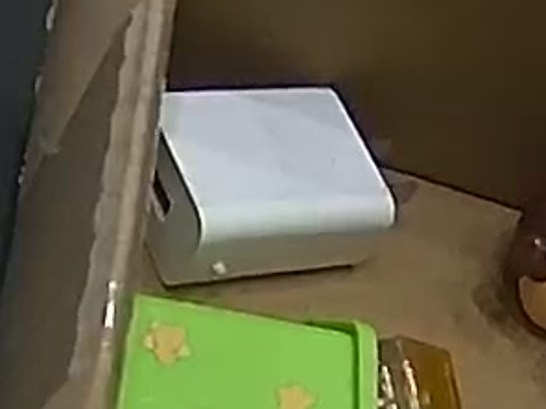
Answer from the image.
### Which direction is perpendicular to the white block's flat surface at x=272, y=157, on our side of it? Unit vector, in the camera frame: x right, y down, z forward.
x=0.42, y=-0.57, z=-0.70

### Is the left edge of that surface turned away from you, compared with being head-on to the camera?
no

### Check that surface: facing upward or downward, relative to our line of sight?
up

